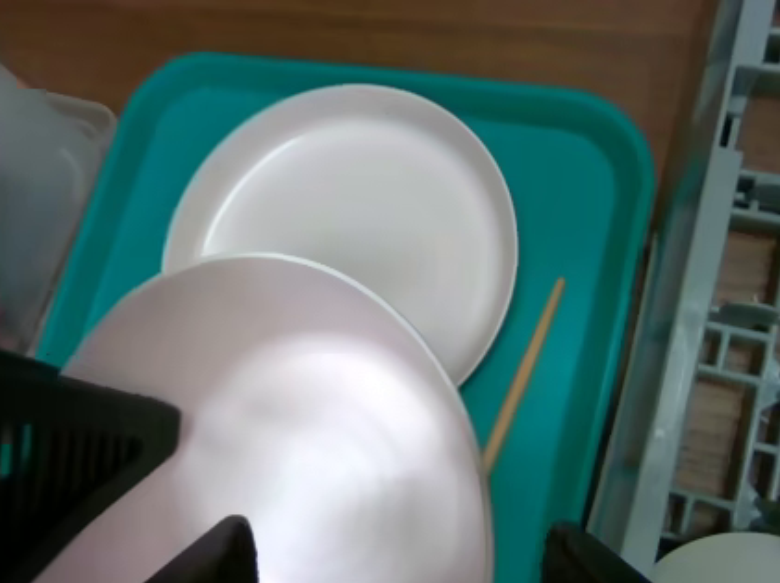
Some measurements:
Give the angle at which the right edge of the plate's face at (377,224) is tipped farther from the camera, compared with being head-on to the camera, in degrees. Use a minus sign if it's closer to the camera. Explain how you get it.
Normal (right, down, forward): x=-0.24, y=-0.24, z=-0.94
Result: -16

